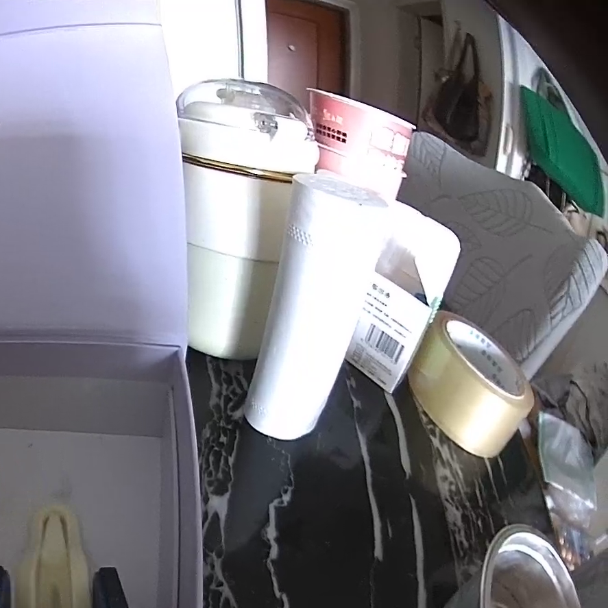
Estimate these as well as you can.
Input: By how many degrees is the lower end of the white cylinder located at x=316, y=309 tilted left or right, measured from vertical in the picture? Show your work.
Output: Ends: lower x=269, y=436; upper x=348, y=180
Result: 17 degrees left
